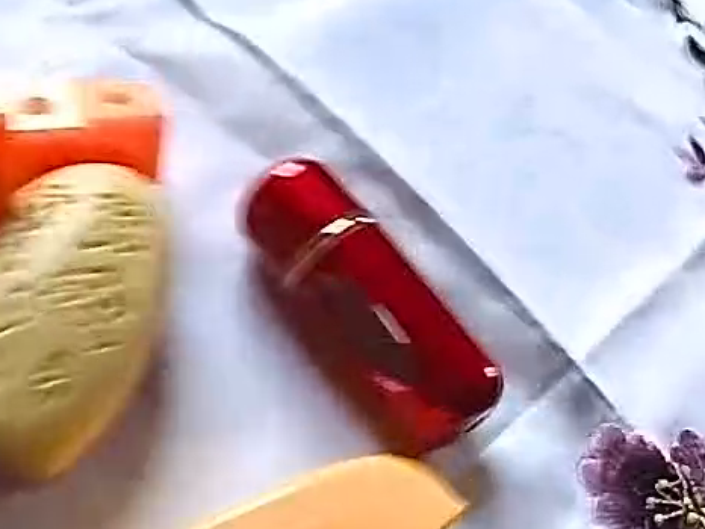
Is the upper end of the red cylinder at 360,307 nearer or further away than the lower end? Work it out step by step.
Ends: upper 259,176; lower 459,439
Axis, lower to upper (right, down, forward): [-0.59, -0.76, 0.26]
Result: further away

